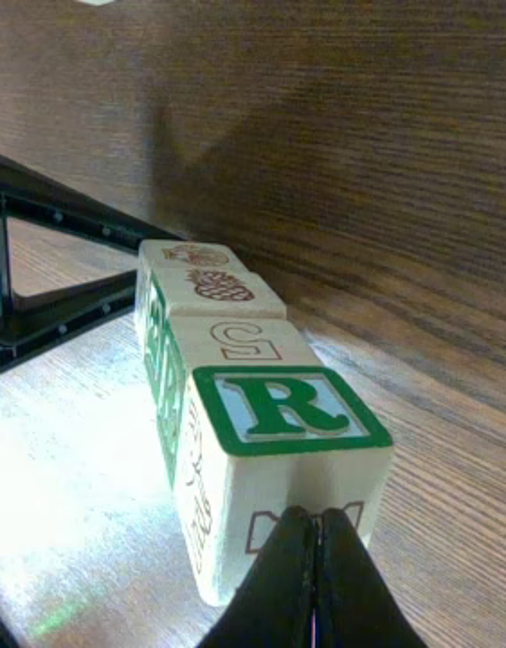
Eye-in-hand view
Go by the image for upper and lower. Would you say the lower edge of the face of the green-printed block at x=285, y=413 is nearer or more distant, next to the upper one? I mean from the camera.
nearer
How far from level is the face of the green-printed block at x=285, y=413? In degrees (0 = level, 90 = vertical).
87 degrees
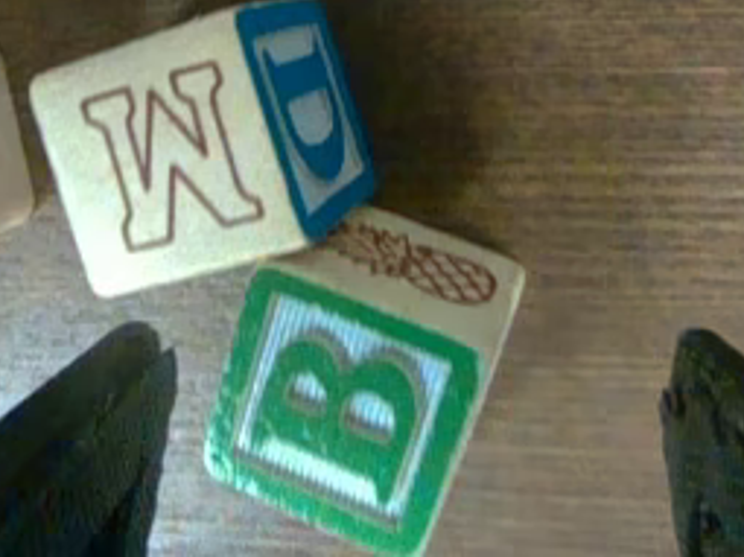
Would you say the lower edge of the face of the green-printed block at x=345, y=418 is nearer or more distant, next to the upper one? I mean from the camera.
more distant
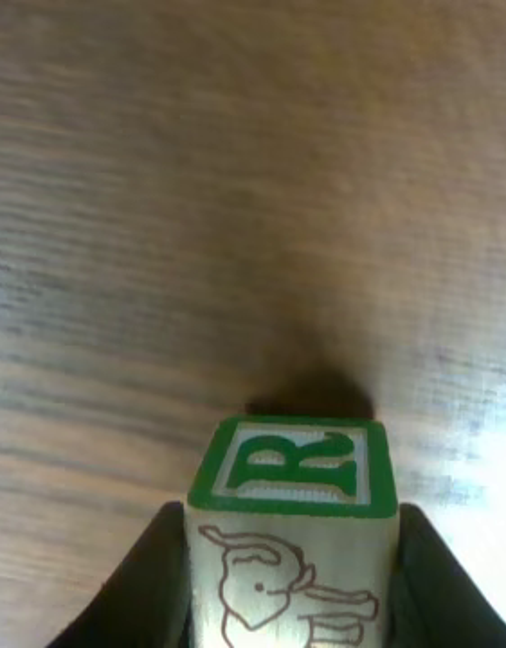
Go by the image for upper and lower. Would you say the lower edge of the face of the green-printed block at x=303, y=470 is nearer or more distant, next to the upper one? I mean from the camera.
nearer
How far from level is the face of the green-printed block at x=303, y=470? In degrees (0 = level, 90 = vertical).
86 degrees
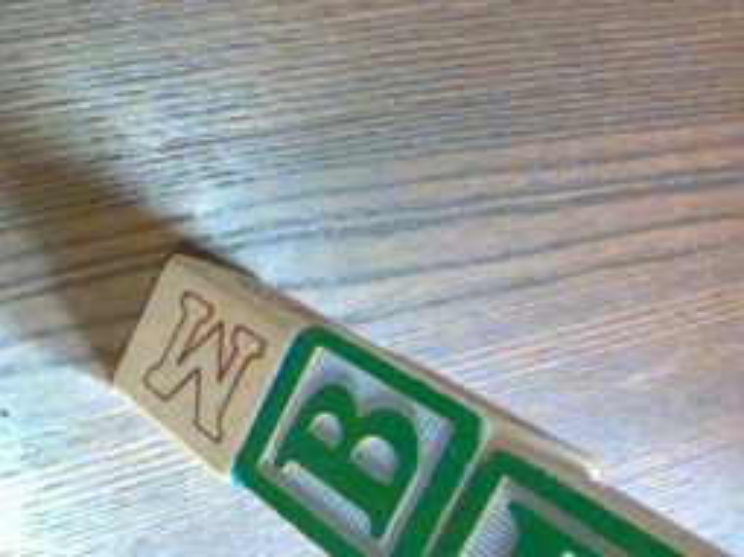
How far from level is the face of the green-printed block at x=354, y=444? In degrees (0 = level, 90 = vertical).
83 degrees
